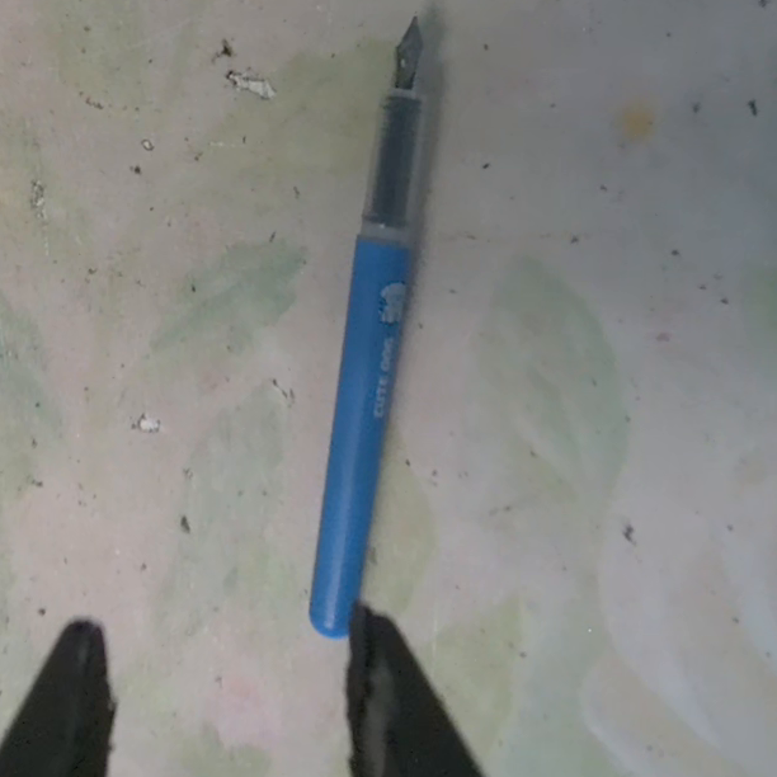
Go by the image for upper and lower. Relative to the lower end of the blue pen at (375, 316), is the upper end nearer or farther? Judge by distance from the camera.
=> nearer
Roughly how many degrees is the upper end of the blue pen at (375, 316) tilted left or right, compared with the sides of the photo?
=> 8° right
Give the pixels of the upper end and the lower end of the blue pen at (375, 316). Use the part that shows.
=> (416, 21) and (331, 638)
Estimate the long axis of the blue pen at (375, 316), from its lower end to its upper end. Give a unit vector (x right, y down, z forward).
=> (0.17, -0.96, -0.23)
